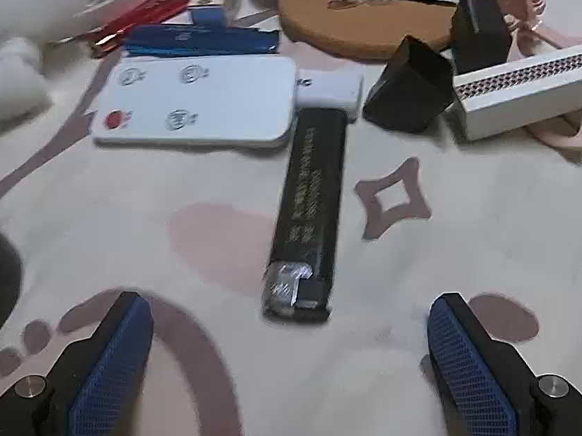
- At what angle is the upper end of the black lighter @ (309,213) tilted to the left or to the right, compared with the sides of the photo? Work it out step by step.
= Ends: upper (322,106); lower (295,321)
Result: 7 degrees right.
